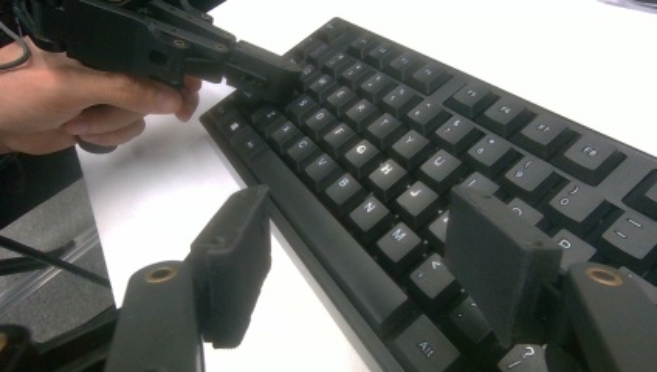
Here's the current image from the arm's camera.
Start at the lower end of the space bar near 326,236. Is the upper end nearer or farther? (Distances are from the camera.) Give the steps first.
Ends: upper 258,157; lower 398,321
Axis, lower to upper (right, down, forward): x=-0.56, y=-0.56, z=0.62
Result: farther

